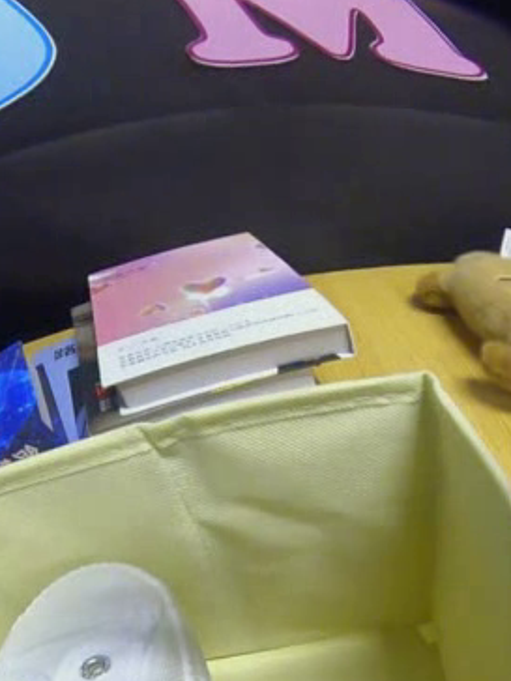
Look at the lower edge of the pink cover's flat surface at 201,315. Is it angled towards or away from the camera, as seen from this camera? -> towards the camera
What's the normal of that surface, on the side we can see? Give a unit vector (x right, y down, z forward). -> [-0.21, -0.85, -0.48]
